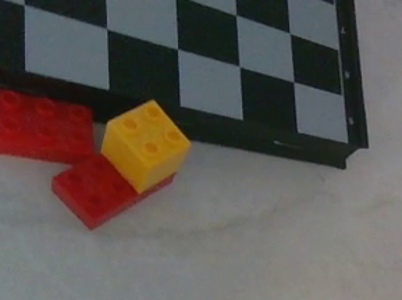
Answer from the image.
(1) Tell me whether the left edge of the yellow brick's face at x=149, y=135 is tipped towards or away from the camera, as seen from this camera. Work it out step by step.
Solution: Normal (right, down, forward): (0.28, -0.41, -0.87)
Result: towards the camera
